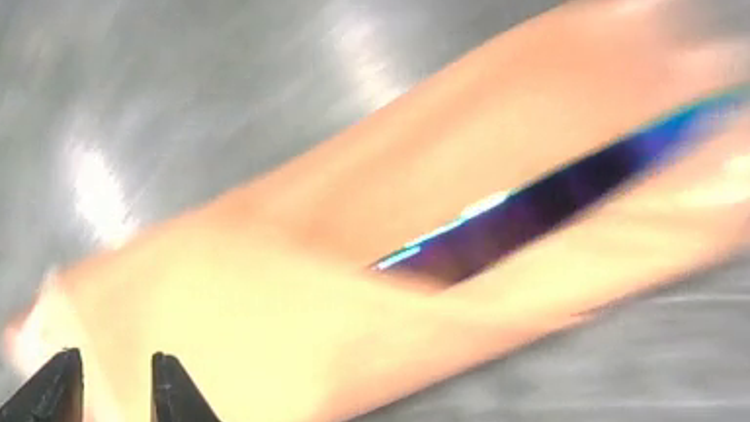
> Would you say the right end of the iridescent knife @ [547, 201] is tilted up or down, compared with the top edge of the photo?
up
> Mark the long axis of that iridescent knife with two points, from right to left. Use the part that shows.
[748, 94] and [384, 288]
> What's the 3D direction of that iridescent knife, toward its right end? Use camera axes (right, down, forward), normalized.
[0.87, -0.49, 0.06]
